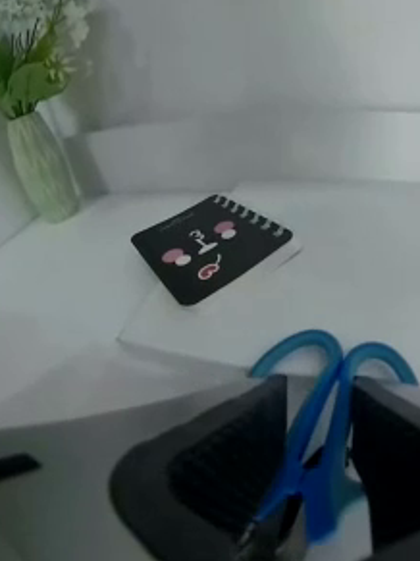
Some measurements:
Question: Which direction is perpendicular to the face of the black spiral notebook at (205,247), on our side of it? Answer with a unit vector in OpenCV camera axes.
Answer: [-0.30, -0.70, -0.65]

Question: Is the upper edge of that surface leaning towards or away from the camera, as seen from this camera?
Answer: Away

